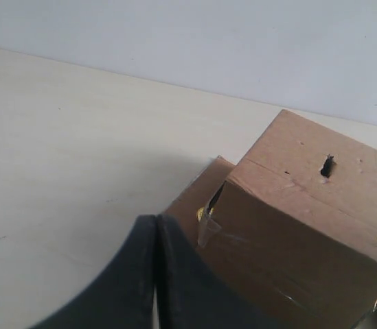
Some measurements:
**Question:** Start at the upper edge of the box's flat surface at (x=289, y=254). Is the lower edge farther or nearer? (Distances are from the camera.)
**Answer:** Farther.

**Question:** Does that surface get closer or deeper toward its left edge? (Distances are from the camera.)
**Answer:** Deeper.

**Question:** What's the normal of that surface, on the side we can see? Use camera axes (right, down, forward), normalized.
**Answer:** (-0.33, 0.45, -0.83)

